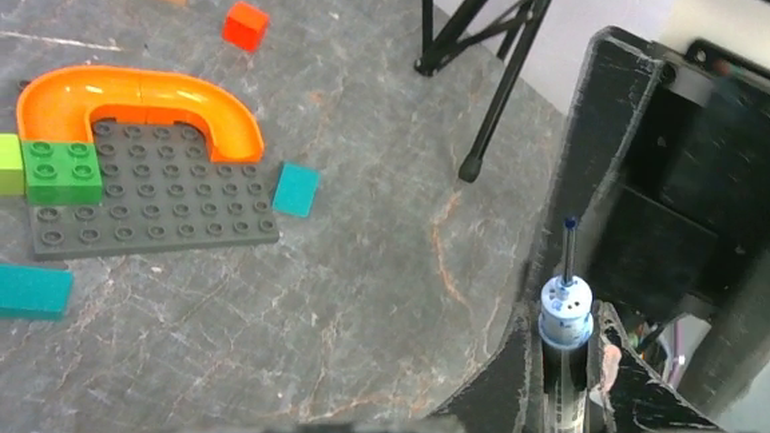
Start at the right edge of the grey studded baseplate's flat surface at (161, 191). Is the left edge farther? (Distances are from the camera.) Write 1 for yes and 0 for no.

0

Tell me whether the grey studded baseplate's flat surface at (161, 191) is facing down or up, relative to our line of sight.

up

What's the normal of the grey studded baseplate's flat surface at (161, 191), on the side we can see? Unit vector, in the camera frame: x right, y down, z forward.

x=0.37, y=-0.54, z=-0.76

